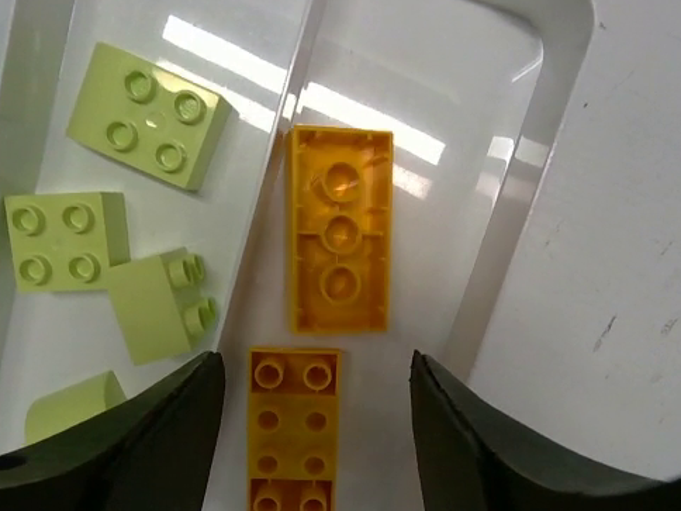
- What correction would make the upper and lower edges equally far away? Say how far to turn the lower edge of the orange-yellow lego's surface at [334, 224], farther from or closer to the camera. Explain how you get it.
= Normal (right, down, forward): [0.07, 0.08, -0.99]
Result: turn it closer to the camera by 1 deg
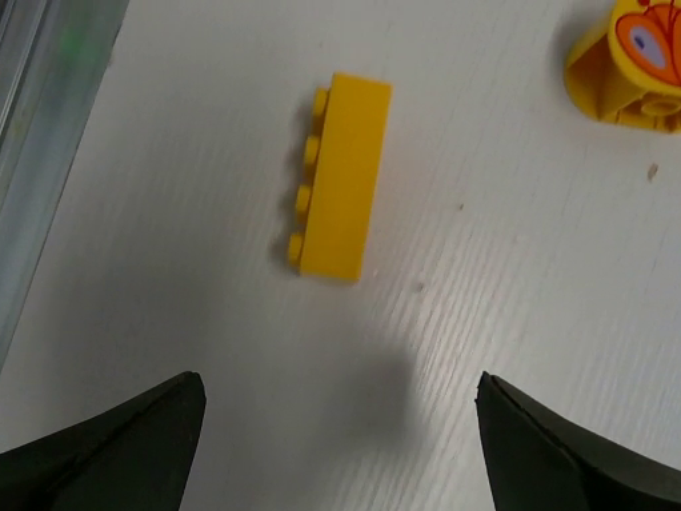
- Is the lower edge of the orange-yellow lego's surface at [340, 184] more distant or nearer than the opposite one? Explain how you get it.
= Normal (right, down, forward): [0.12, -0.08, -0.99]
Result: nearer
